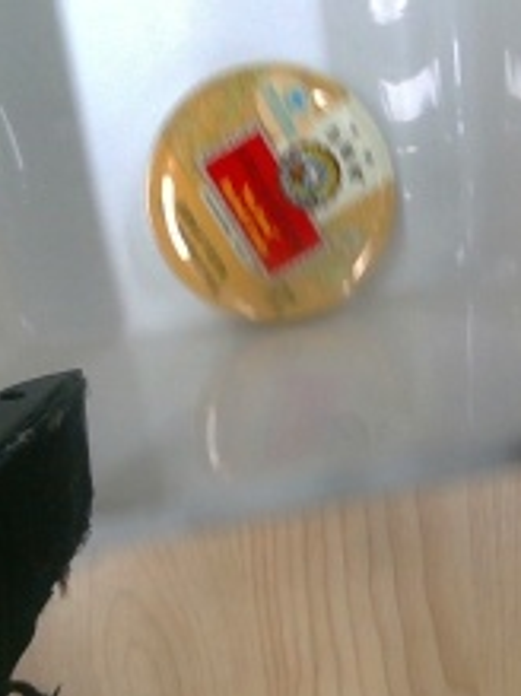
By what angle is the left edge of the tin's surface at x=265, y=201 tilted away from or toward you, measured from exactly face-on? Toward by 3 degrees.
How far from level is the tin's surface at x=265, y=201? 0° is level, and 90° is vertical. 3 degrees.
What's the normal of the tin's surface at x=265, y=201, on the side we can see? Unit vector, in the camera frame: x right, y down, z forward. [0.05, 0.24, -0.97]
